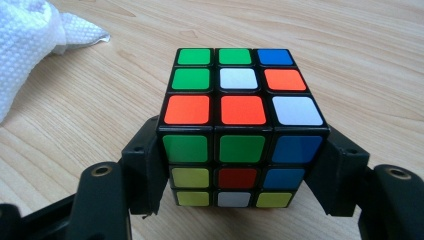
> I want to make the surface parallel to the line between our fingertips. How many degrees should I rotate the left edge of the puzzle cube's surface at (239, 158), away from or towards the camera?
0°.
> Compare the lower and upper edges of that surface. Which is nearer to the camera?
The upper edge.
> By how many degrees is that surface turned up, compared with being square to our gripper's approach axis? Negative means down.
-23
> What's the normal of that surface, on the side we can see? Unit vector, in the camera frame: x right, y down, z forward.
[0.00, 0.66, -0.75]
